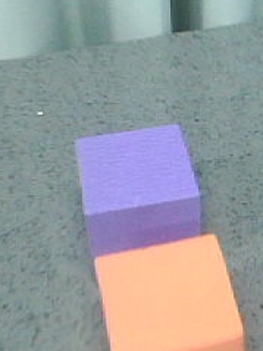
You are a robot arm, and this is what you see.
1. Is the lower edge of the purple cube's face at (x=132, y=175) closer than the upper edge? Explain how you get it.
Normal (right, down, forward): x=-0.07, y=-0.70, z=-0.71
Result: Yes.
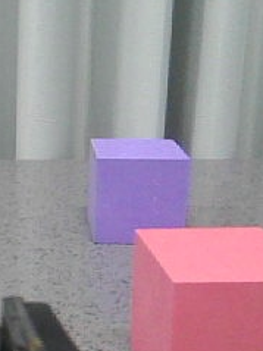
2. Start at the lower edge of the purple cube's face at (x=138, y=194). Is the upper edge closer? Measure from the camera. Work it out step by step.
Normal (right, down, forward): x=0.13, y=0.28, z=-0.95
Result: Yes.
